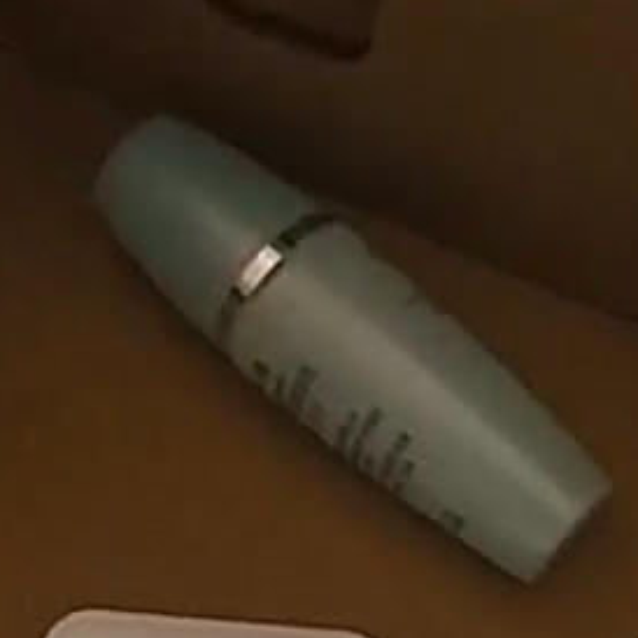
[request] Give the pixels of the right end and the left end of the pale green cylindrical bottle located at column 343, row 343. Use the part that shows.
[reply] column 566, row 548 and column 121, row 138
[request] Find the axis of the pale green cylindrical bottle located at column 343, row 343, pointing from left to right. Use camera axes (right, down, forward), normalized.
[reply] (0.71, 0.65, -0.26)
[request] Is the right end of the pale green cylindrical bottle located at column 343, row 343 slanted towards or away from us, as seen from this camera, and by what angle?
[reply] Towards by 14°
